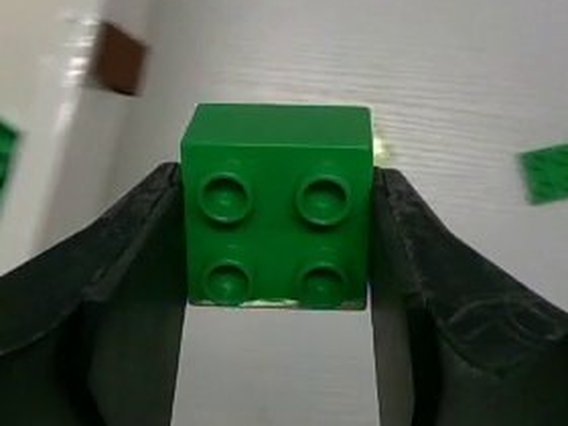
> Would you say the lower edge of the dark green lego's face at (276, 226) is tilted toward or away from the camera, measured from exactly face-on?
Away.
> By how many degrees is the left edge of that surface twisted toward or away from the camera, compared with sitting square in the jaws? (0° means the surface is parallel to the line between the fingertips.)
0 degrees.
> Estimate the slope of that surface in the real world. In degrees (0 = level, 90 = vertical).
31 degrees.
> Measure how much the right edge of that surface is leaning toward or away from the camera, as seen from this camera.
Toward by 3 degrees.
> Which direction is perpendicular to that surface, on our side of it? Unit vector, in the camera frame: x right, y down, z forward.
[-0.03, 0.46, -0.89]
